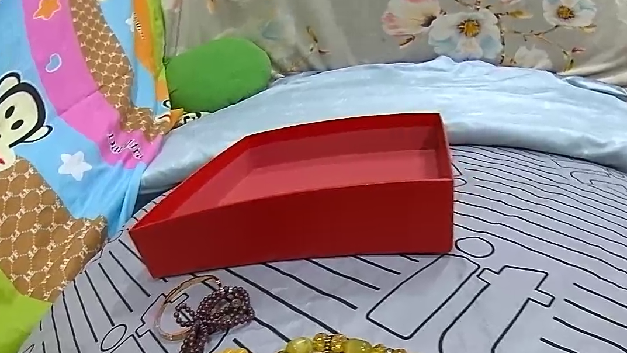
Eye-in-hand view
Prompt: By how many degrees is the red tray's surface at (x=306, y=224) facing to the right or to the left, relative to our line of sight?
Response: to the left by 16°

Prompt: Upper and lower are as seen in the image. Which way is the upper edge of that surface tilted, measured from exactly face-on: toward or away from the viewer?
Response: toward the viewer

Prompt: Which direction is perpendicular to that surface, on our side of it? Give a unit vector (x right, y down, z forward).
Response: x=-0.24, y=0.39, z=-0.89

